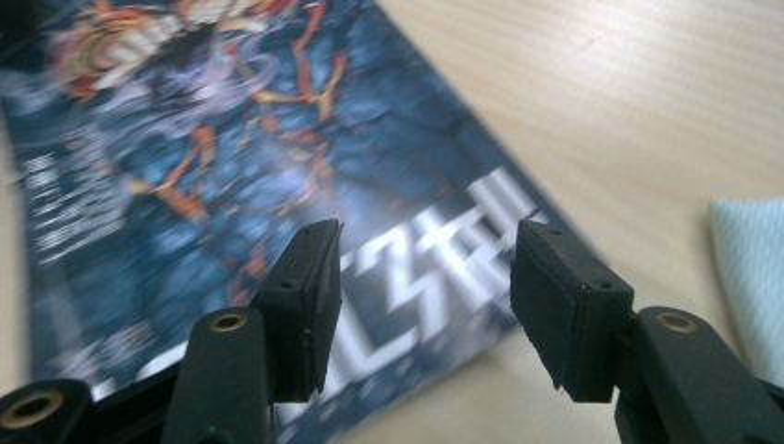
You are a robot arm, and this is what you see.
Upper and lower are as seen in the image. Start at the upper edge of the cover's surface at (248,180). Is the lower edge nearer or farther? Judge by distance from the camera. nearer
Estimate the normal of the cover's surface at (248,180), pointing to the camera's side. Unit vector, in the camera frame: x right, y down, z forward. [-0.06, -0.42, -0.91]
